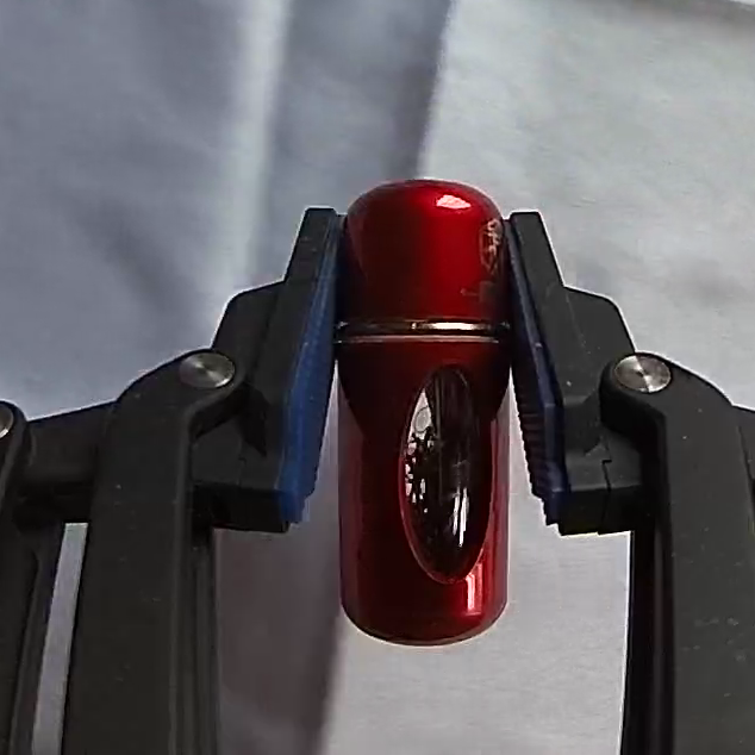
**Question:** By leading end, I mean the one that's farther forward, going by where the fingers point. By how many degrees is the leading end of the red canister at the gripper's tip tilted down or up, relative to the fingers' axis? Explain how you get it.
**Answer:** Ends: upper (x=429, y=181); lower (x=421, y=644)
Axis, lower to upper (right, down, forward): [0.03, -1.00, -0.04]
Fingers: [0.05, -0.66, 0.75]
Result: 51° up

